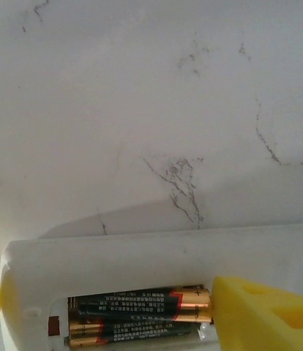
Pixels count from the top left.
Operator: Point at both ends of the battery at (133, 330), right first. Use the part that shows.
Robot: (199, 328) and (69, 333)
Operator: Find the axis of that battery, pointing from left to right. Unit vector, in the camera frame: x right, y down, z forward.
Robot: x=0.95, y=0.04, z=0.30
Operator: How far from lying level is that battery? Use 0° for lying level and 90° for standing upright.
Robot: 1°
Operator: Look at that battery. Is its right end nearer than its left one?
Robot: no
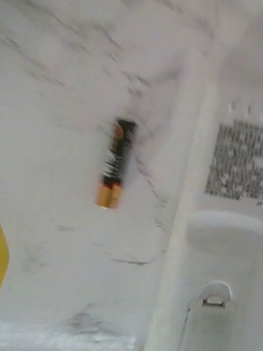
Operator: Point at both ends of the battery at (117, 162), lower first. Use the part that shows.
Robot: (107, 207) and (126, 119)
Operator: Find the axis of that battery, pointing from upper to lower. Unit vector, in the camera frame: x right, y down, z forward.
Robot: x=-0.20, y=0.97, z=0.16
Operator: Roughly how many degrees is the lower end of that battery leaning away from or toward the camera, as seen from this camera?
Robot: 8° away
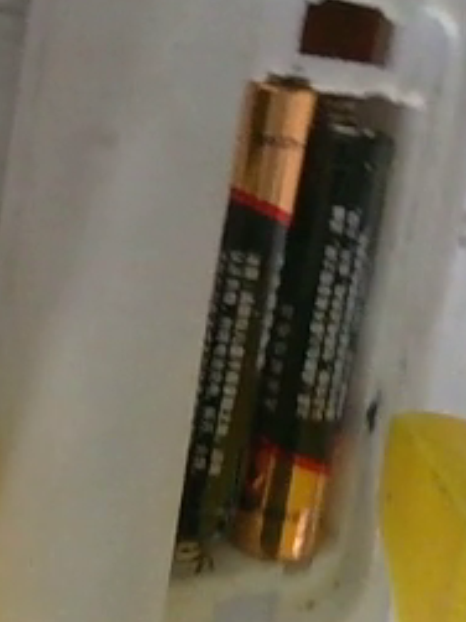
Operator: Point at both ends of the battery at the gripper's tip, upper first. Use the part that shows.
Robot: (283, 81) and (192, 575)
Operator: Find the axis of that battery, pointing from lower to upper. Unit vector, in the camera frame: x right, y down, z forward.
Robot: x=0.18, y=-0.95, z=-0.25
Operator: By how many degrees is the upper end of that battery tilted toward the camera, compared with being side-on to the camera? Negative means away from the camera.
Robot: 16
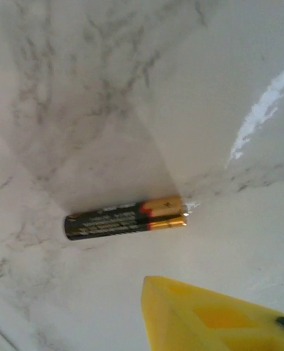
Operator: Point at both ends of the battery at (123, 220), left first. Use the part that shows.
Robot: (64, 228) and (186, 211)
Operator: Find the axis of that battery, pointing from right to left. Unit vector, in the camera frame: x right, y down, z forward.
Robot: x=-0.97, y=0.19, z=0.13
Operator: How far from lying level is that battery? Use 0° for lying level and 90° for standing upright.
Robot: 3°
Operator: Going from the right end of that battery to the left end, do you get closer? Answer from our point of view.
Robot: no
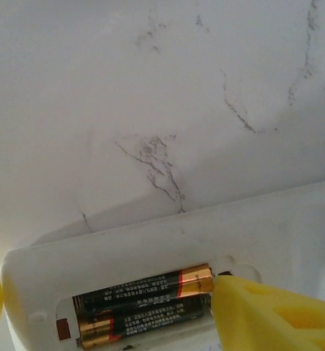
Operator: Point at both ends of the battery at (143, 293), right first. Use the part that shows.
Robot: (212, 276) and (74, 308)
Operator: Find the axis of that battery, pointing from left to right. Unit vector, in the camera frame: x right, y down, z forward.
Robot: x=0.93, y=-0.16, z=0.34
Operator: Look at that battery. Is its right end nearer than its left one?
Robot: no
